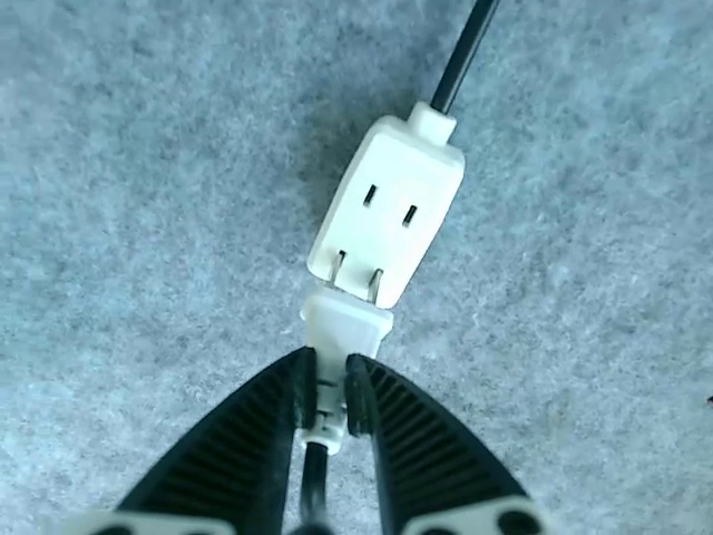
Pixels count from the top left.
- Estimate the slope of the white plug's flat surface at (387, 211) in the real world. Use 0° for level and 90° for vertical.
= 6 degrees.
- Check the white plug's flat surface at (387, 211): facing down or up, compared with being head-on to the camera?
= Down.
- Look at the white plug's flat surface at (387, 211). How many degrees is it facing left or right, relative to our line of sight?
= 5 degrees left.
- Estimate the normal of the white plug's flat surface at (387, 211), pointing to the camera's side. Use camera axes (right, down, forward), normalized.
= [-0.14, 0.38, -0.92]
